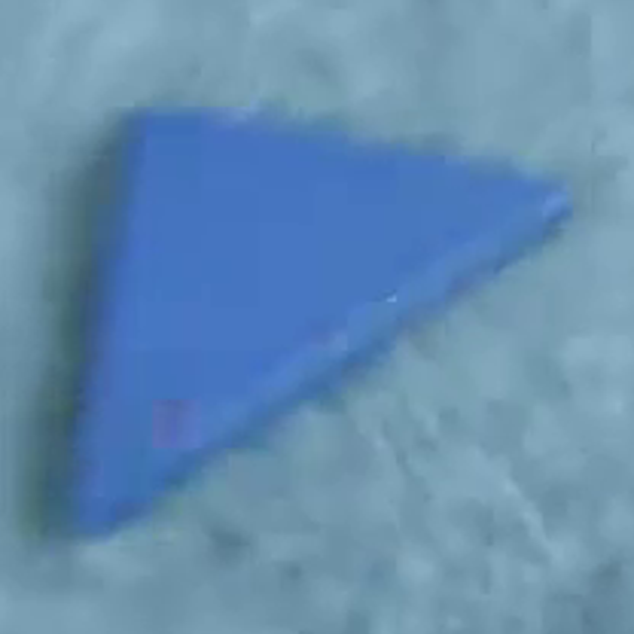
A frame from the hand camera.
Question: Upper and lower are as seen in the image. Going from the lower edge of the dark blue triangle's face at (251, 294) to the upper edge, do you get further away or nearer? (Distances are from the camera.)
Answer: Further away.

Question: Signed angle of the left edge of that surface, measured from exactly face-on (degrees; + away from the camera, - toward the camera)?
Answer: 8

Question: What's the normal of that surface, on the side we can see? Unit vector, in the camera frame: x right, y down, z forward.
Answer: [-0.10, -0.37, -0.92]

